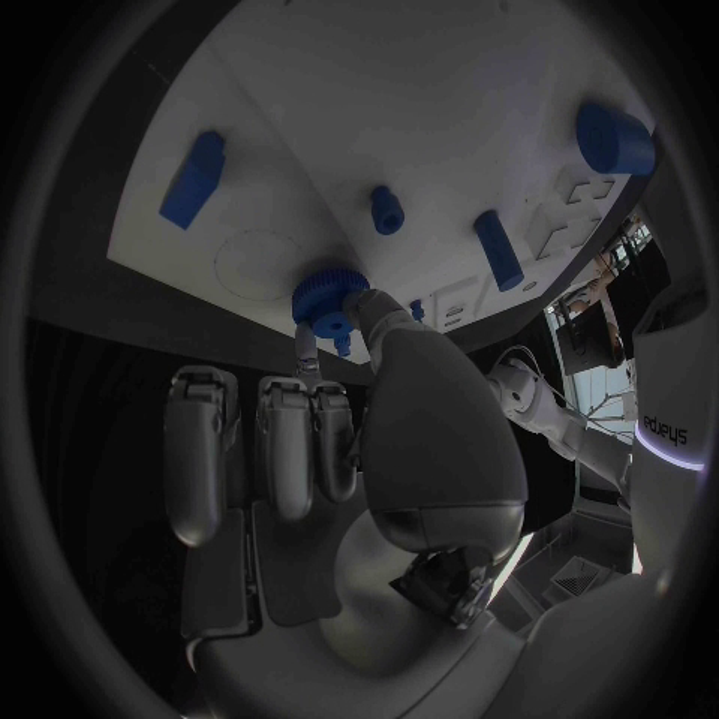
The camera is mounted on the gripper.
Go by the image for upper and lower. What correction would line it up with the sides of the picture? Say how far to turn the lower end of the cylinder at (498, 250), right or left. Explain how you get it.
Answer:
Ends: lower (513, 287); upper (482, 214)
Result: turn it 23° left
